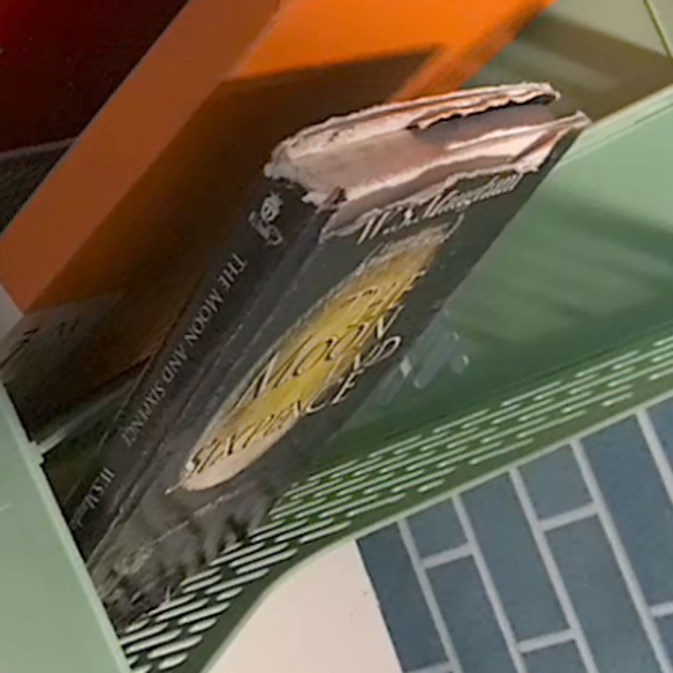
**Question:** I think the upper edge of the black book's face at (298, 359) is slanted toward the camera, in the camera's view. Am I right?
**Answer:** yep

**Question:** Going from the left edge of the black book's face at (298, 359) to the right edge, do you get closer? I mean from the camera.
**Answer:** nope

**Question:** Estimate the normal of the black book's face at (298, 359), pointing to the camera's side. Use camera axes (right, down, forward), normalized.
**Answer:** [0.68, 0.70, -0.24]

